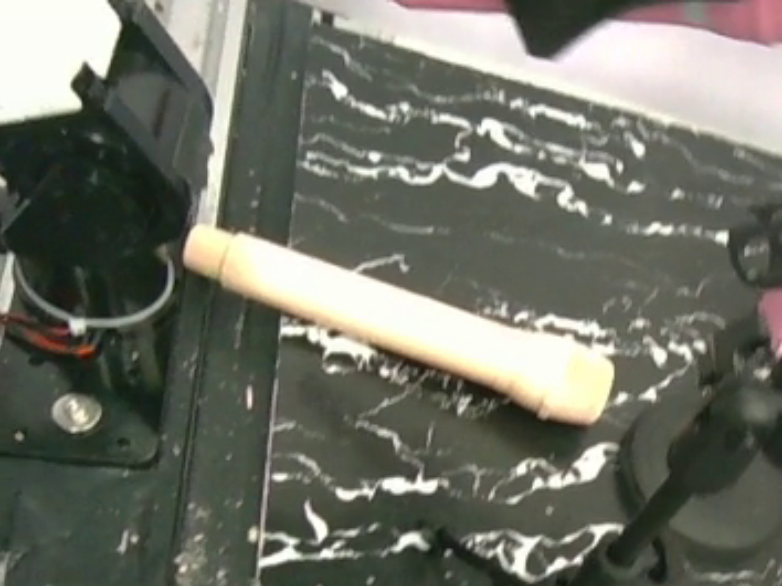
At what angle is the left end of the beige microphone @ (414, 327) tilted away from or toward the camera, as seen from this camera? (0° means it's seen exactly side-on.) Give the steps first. Ends: left (186, 242); right (607, 399)
Axis, right to left (right, down, forward): (-0.92, -0.32, 0.20)
Result: away from the camera by 10 degrees
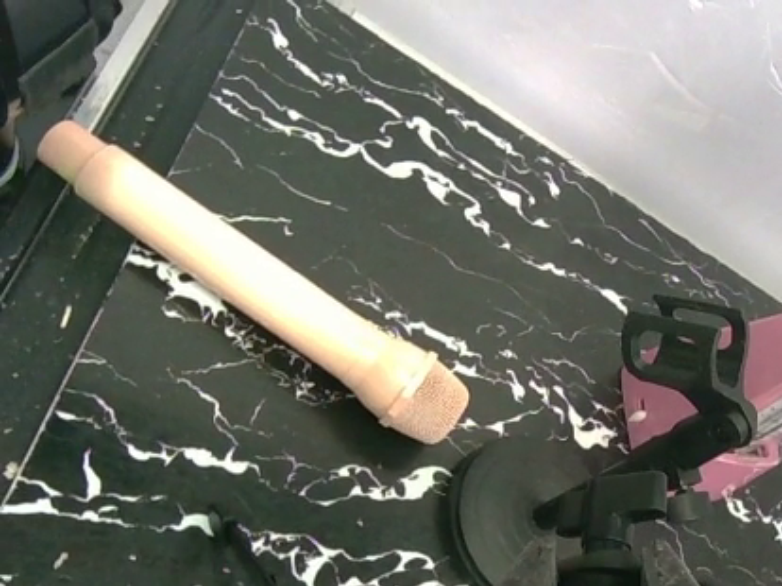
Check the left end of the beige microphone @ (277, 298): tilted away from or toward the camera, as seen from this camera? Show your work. Ends: left (45, 136); right (456, 423)
Axis, right to left (right, down, forward): (-0.81, -0.59, 0.08)
Result: away from the camera
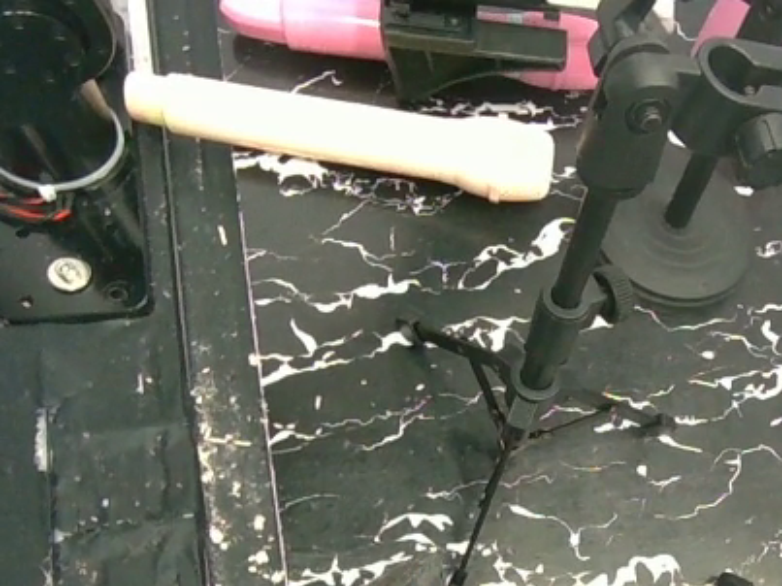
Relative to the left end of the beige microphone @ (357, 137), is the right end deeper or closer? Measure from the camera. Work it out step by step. Ends: right (552, 171); left (125, 95)
Axis, left to right (right, down, forward): (0.97, 0.12, -0.18)
Result: closer
